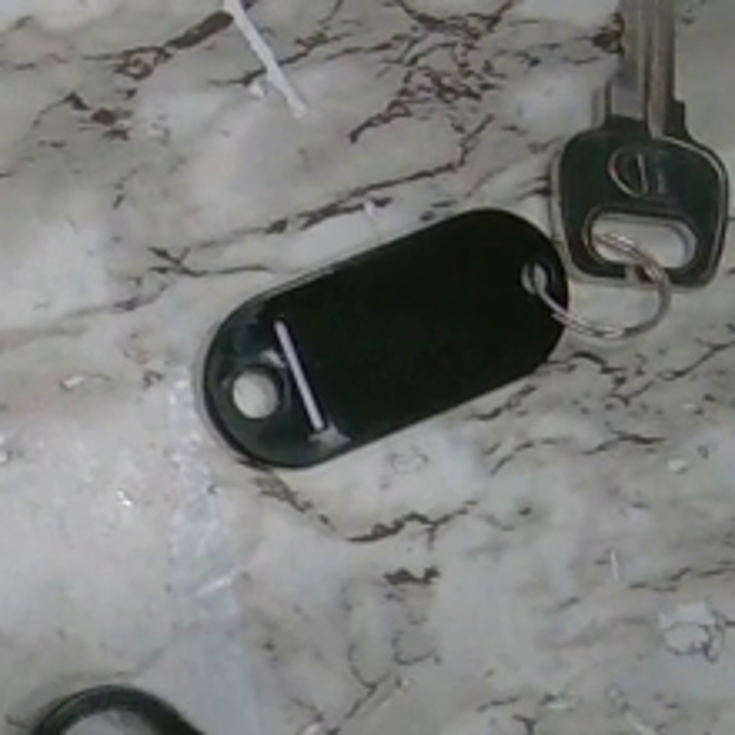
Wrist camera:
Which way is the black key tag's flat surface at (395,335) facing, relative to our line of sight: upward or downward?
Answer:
up
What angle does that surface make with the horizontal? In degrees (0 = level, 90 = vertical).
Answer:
3 deg
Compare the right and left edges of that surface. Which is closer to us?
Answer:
left
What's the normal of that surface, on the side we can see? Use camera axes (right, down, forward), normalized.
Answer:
[0.41, -0.19, -0.89]
